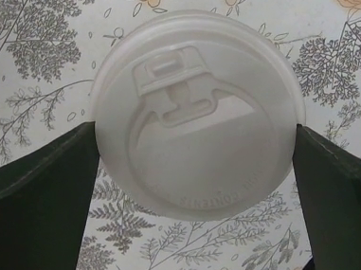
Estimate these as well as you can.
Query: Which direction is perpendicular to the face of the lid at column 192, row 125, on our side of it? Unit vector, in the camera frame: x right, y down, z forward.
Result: [-0.01, 0.43, -0.90]
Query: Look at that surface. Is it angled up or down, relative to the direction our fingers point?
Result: Up.
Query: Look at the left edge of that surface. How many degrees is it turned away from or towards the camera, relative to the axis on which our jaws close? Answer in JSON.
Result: {"direction": "towards", "degrees": 3}
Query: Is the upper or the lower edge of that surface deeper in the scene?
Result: The lower edge.
